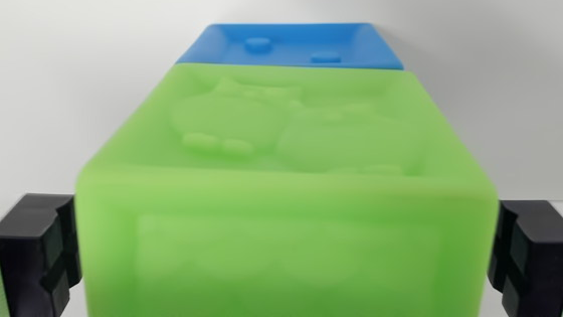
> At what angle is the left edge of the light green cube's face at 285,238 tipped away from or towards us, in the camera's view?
Away by 2 deg
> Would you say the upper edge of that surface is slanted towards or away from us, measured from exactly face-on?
Towards
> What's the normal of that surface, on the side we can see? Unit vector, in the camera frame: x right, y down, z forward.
[-0.03, 0.50, -0.87]
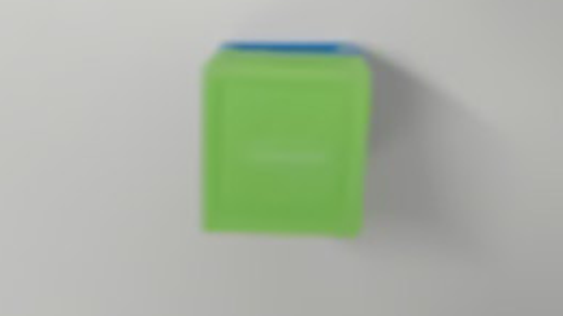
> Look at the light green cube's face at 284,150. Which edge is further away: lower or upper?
Lower
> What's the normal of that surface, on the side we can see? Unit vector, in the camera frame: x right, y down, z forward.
[0.02, 0.15, -0.99]
